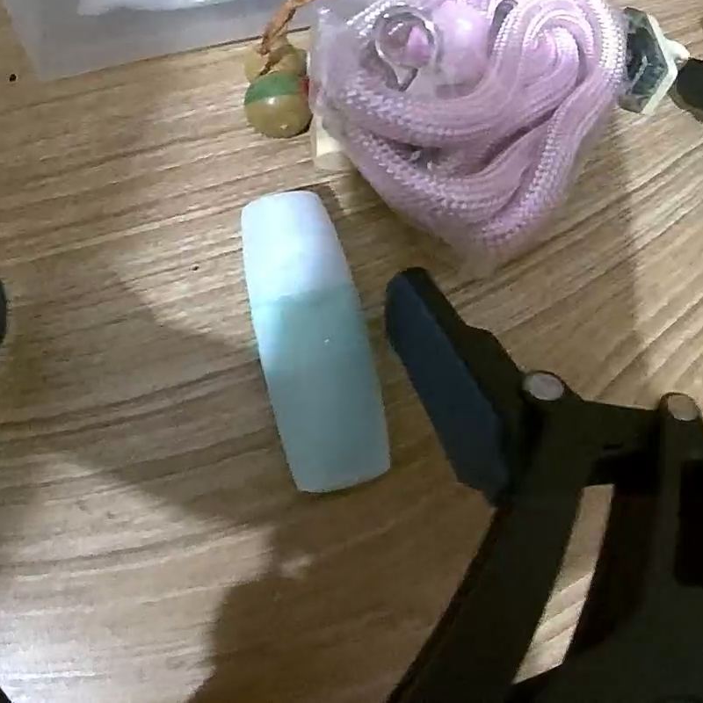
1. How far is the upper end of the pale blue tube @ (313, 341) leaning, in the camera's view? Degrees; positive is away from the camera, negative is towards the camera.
13
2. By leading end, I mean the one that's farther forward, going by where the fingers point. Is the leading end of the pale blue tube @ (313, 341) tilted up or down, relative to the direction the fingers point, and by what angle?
Up by 38 degrees.
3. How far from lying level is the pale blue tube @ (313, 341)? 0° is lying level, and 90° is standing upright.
2 degrees.
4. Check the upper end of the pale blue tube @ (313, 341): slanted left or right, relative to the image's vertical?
Left.
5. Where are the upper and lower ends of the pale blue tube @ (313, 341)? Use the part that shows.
(284, 191) and (337, 491)
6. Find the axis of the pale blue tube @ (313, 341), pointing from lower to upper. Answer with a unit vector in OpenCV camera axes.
x=-0.21, y=-0.96, z=0.18
